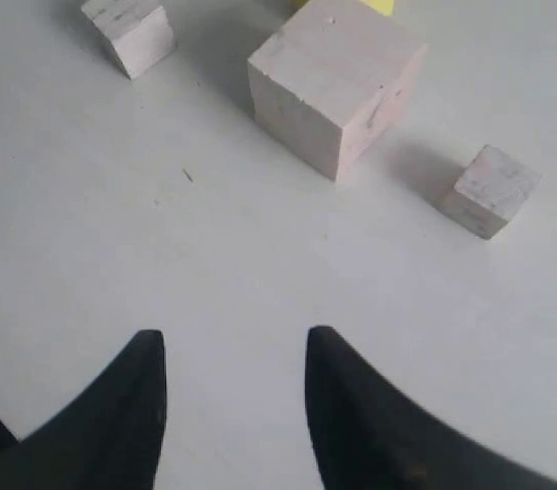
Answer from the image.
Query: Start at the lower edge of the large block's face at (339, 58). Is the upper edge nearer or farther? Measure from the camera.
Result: farther
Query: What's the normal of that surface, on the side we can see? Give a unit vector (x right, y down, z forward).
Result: [-0.05, -0.30, -0.95]
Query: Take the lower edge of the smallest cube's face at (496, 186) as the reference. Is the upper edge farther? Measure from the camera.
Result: yes
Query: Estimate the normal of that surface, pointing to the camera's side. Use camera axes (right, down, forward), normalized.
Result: [-0.06, -0.30, -0.95]
